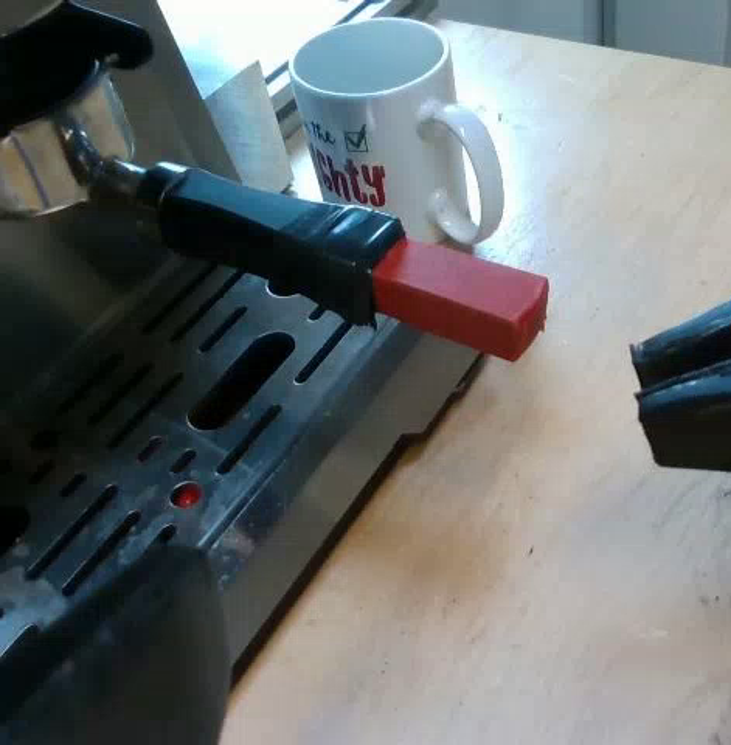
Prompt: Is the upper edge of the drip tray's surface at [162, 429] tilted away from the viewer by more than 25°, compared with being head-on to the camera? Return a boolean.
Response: true

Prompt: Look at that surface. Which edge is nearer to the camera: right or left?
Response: the right edge

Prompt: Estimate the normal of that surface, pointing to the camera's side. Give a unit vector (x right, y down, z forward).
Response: [-0.17, -0.70, -0.70]

